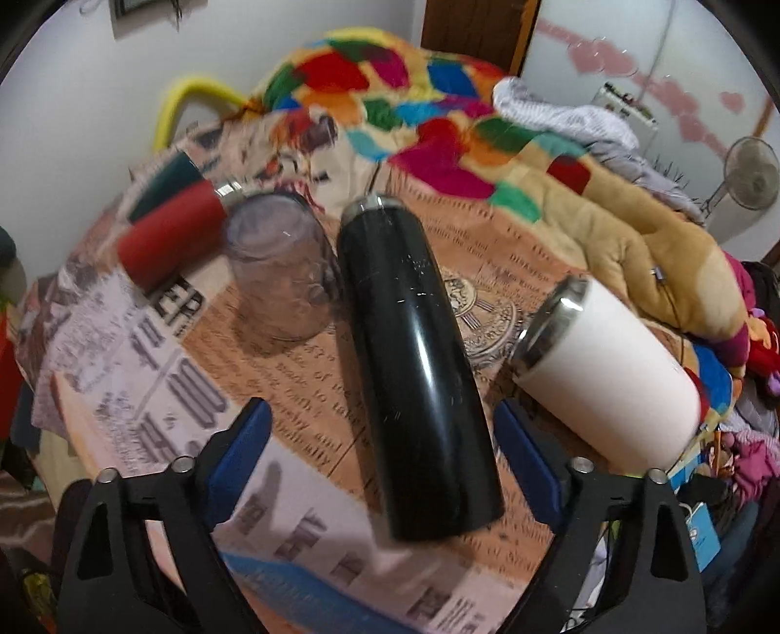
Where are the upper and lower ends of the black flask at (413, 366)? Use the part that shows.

(371, 194) and (450, 536)

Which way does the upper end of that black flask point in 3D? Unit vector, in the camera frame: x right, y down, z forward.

[-0.20, -0.88, 0.42]

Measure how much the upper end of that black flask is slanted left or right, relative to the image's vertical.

Left by 13°.

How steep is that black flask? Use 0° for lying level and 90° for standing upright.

0°.

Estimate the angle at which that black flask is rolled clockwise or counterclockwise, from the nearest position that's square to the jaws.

Counterclockwise by 14°.

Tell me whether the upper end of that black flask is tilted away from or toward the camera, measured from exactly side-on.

Away.

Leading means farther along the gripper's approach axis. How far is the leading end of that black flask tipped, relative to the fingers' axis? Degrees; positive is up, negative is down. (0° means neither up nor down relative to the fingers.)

50

